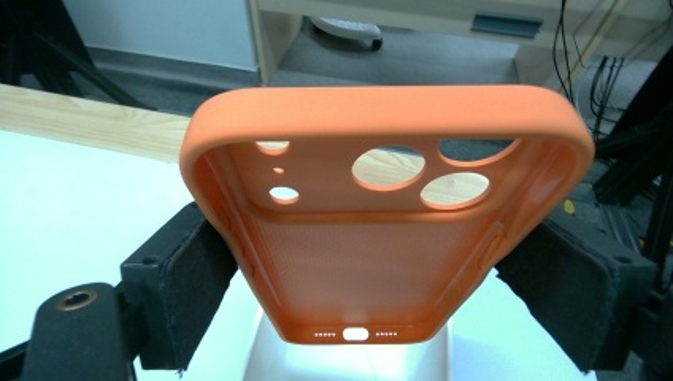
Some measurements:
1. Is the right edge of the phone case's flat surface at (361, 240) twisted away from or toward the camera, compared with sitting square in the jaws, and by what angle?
Toward the camera by 1 degree.
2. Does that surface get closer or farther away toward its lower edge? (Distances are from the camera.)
Farther away.
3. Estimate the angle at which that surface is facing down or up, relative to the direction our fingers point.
Down by 32 degrees.
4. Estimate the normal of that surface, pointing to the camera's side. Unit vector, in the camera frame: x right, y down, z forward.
(-0.01, 0.77, -0.64)
